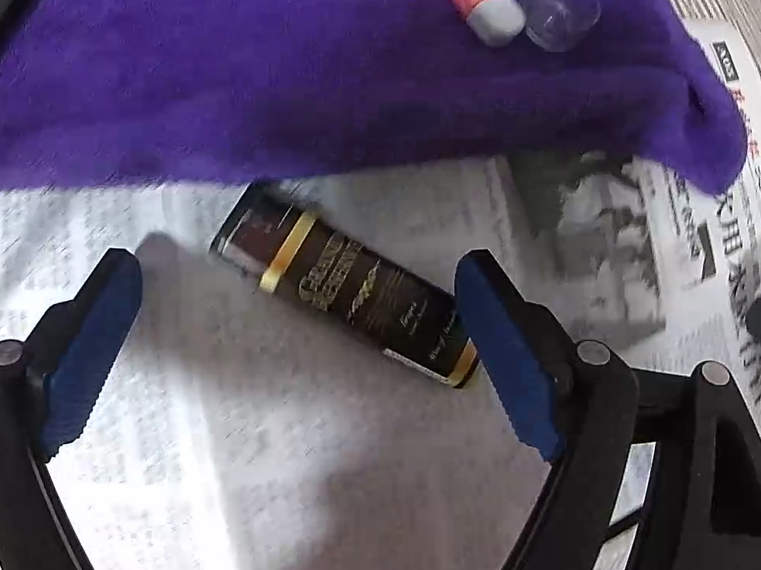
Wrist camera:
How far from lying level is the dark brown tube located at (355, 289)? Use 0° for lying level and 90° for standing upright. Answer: 3 deg
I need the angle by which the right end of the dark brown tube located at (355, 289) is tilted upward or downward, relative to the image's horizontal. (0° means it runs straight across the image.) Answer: Down by 31 deg
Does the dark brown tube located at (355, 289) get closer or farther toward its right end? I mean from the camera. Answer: Farther
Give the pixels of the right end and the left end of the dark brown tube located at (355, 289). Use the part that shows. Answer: (480, 361) and (232, 210)
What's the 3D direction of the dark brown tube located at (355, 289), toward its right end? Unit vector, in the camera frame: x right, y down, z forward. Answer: [0.82, 0.51, 0.24]
